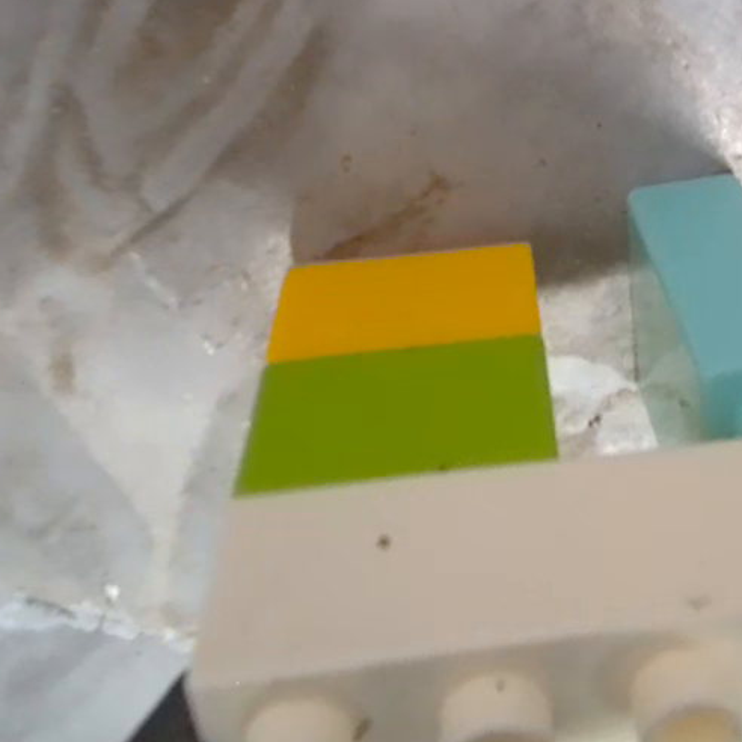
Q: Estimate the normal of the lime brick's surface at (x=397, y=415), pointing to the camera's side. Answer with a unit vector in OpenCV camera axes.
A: x=-0.14, y=-0.78, z=-0.61
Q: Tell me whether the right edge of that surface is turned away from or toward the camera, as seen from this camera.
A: toward
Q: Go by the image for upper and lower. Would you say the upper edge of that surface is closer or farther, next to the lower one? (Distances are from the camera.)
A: farther
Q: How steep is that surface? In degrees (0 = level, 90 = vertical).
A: 88°
